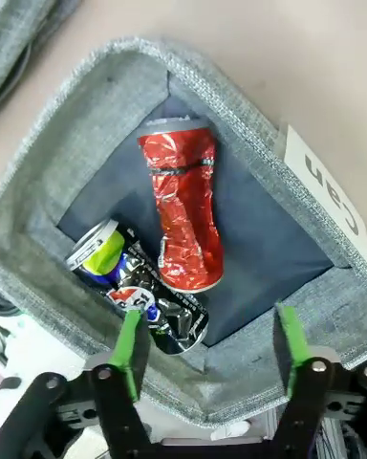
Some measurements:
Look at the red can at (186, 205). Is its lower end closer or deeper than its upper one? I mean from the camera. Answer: deeper
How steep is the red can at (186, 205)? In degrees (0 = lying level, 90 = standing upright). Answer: 8 degrees
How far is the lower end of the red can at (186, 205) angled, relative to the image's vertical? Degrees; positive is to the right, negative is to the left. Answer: 4
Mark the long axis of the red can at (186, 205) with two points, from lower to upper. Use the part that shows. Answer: (193, 292) and (179, 117)
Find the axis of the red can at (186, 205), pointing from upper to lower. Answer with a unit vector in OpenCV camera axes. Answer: [0.08, 0.95, 0.31]
